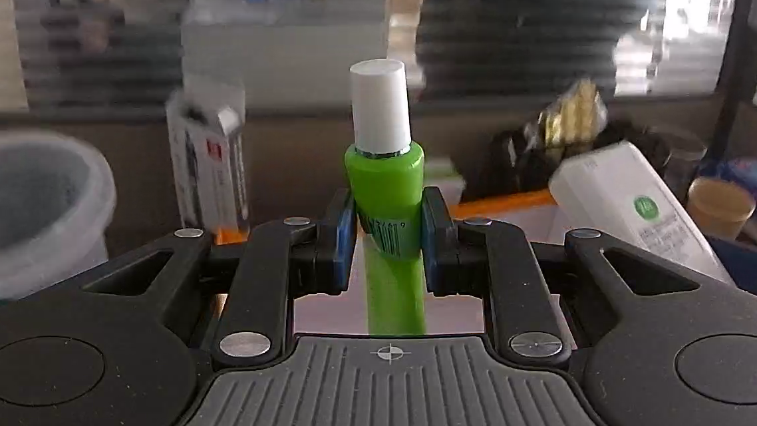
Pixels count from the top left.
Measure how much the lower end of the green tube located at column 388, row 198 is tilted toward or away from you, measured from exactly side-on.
away from me by 24 degrees
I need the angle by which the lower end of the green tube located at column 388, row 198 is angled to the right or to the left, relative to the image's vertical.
to the right by 5 degrees
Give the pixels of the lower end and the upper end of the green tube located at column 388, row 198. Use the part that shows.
column 401, row 337 and column 375, row 59
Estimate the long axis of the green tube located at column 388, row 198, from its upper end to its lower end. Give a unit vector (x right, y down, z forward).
x=0.09, y=0.91, z=0.40
